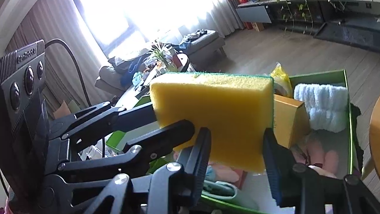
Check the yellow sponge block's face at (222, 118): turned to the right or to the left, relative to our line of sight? left
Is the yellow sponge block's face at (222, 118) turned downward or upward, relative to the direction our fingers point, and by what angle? down by 4°
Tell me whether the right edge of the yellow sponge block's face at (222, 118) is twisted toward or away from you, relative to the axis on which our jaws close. toward
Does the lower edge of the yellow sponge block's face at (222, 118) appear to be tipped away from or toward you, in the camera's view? away
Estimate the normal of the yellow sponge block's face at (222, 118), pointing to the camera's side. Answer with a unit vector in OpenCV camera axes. (-0.54, 0.40, -0.74)
